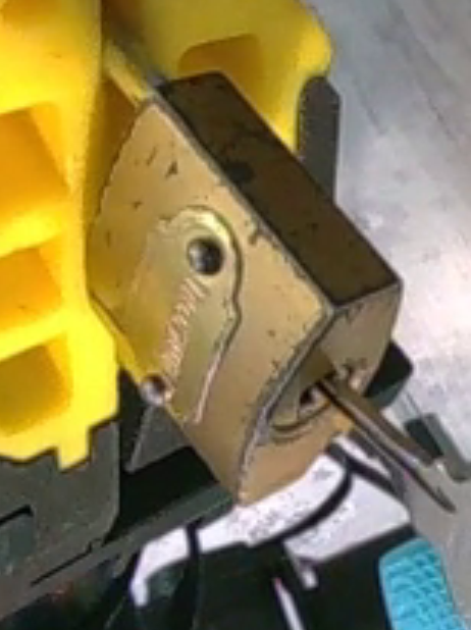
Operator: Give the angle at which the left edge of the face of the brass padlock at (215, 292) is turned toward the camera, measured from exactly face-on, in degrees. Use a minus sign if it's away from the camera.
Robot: -52
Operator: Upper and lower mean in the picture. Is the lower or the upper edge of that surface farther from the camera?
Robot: the lower edge
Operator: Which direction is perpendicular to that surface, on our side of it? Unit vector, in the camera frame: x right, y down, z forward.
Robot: x=-0.75, y=0.28, z=-0.60
